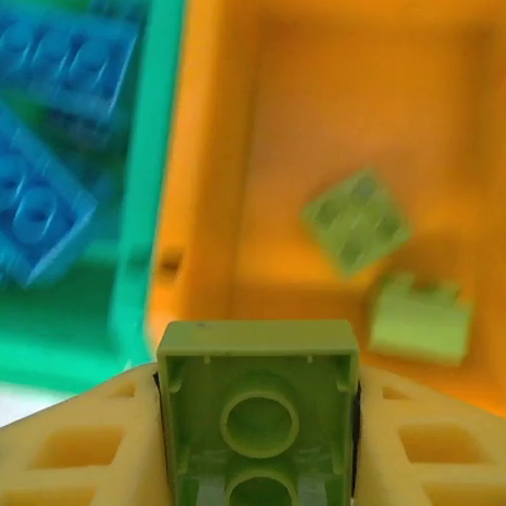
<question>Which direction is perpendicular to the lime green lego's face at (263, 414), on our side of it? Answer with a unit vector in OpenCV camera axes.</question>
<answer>x=-0.03, y=0.27, z=-0.96</answer>
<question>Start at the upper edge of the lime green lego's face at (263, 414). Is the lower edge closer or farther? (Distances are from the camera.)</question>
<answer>farther</answer>
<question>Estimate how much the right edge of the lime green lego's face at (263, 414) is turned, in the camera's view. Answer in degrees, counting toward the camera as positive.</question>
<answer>0</answer>
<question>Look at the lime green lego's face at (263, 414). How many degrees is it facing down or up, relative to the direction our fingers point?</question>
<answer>up by 15°</answer>
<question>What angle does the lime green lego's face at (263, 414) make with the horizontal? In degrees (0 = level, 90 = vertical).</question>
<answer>16°</answer>
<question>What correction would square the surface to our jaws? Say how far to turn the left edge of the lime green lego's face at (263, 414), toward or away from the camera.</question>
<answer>turn it toward the camera by 1°</answer>
